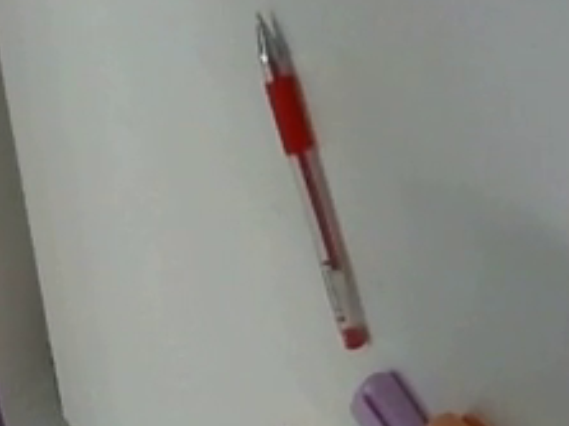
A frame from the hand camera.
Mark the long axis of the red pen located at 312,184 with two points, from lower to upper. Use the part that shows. 359,348 and 262,15
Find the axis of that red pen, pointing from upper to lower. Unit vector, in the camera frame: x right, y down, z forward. (0.29, 0.93, 0.24)
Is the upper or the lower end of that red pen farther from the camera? lower
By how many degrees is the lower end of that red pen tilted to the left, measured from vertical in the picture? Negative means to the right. -16
